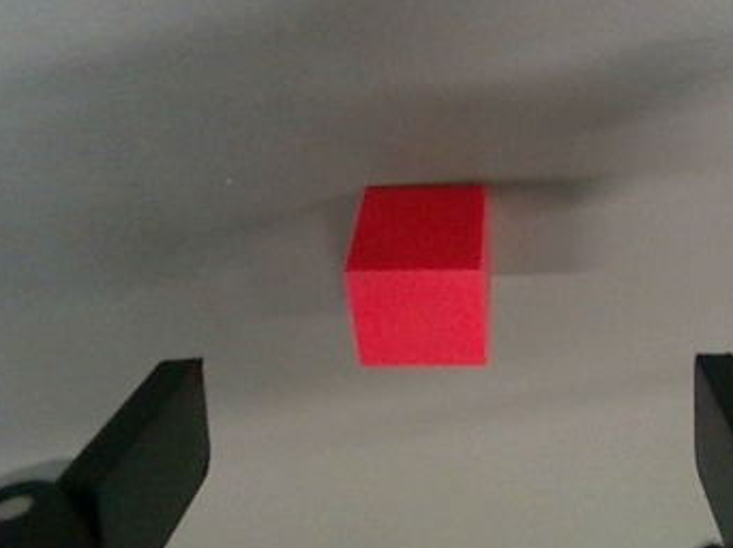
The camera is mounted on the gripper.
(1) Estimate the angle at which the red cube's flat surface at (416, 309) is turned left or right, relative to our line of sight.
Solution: Left by 10 degrees.
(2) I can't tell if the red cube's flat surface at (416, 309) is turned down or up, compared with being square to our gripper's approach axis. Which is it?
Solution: Down.
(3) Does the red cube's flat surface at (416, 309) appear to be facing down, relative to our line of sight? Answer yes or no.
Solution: Yes.
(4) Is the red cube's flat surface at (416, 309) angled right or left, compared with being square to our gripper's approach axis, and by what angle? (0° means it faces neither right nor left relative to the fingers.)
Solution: Left by 3 degrees.
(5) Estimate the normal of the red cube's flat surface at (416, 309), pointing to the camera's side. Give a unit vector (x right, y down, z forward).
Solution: (-0.18, 0.62, -0.76)
